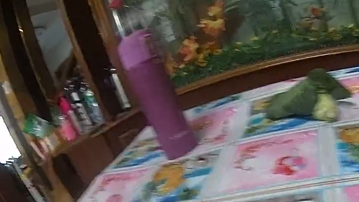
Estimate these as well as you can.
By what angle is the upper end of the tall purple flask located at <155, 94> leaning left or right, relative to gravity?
left by 1 deg

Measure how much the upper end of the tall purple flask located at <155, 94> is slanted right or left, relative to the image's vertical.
left by 24 deg

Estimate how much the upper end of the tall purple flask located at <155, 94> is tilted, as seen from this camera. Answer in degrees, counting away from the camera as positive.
-9

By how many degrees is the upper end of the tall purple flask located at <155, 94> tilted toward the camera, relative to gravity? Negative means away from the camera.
3

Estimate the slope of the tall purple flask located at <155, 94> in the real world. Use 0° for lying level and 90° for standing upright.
87 deg

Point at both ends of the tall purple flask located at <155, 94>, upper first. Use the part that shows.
<129, 34> and <184, 154>

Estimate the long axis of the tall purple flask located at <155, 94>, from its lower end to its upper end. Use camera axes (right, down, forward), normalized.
[-0.40, -0.89, -0.20]

